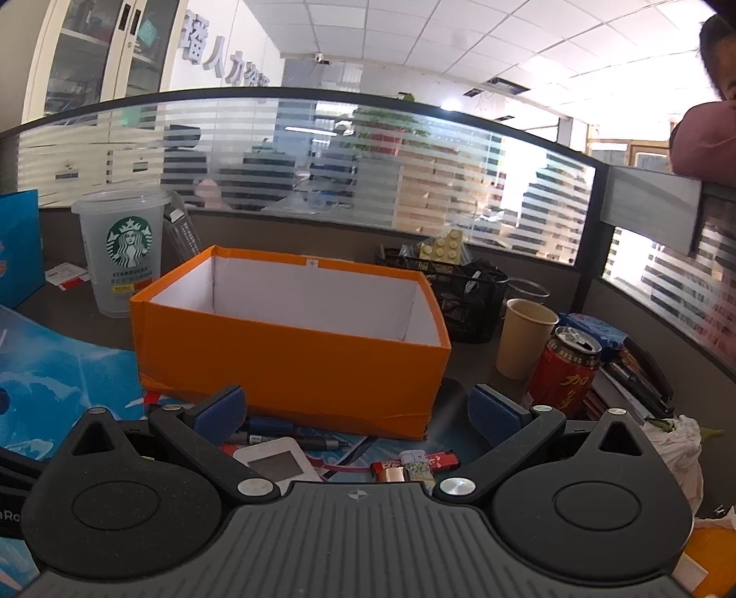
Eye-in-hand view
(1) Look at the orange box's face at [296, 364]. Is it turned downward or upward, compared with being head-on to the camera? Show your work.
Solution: Normal (right, down, forward): [0.00, 0.35, -0.94]
Result: down
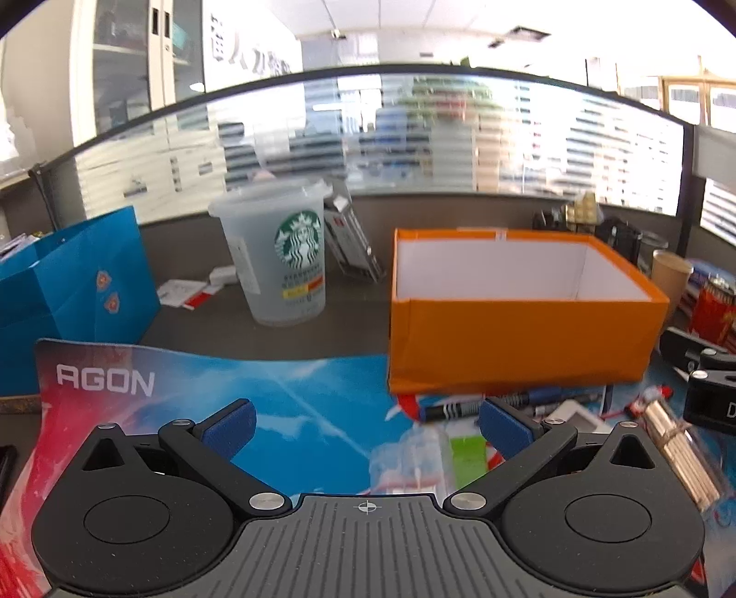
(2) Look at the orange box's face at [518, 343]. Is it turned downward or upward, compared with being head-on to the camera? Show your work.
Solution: Normal (right, down, forward): [-0.09, 0.45, -0.89]
Result: down
